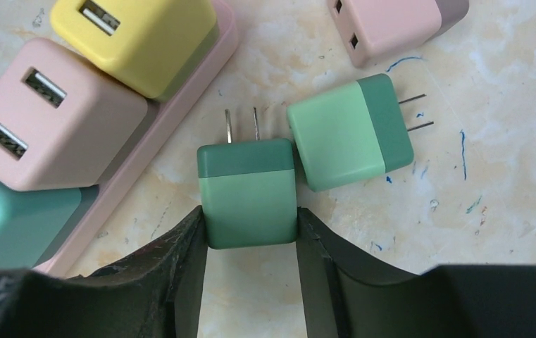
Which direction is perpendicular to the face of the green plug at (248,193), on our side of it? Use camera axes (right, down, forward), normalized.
(0.03, 0.06, -1.00)
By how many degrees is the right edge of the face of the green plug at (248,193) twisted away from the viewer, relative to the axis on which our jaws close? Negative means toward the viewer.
1
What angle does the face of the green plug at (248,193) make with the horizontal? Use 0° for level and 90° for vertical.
4 deg
